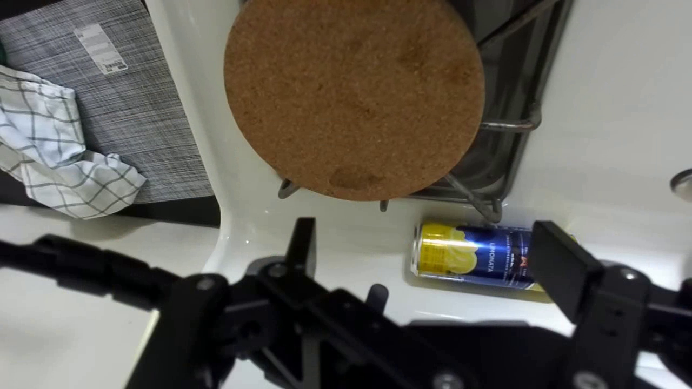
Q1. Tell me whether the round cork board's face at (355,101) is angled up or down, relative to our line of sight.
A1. Down

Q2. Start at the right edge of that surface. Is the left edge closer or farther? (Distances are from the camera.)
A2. Farther

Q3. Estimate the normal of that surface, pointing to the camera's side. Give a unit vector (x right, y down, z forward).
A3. x=-0.16, y=0.67, z=-0.72

